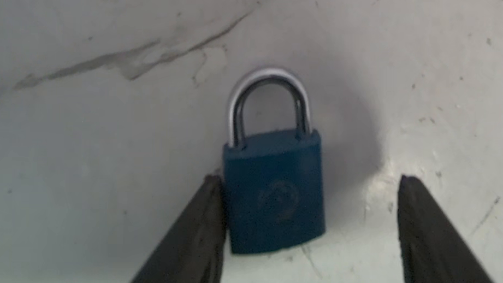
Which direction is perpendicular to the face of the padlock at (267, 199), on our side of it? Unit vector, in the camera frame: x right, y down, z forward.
[-0.01, 0.37, -0.93]

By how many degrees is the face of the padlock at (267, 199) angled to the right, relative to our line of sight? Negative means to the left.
3

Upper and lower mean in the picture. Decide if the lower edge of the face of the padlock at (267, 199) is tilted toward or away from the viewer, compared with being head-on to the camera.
away from the viewer

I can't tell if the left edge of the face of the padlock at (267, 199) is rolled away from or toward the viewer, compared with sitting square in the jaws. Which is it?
toward the viewer

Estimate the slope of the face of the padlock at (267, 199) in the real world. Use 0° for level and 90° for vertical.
5°

